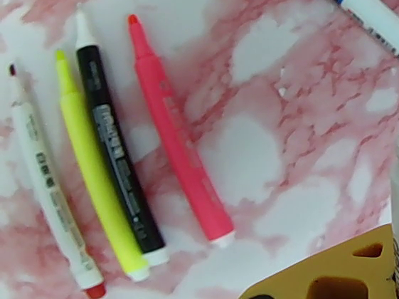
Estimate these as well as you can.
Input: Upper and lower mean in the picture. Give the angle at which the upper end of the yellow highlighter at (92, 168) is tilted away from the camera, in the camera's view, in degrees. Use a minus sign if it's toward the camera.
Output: 7
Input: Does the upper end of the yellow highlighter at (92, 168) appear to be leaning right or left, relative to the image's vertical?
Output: left
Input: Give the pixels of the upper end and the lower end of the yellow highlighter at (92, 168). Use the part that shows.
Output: (59, 50) and (142, 280)
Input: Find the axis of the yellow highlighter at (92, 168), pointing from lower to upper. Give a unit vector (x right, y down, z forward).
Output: x=-0.37, y=-0.93, z=0.09
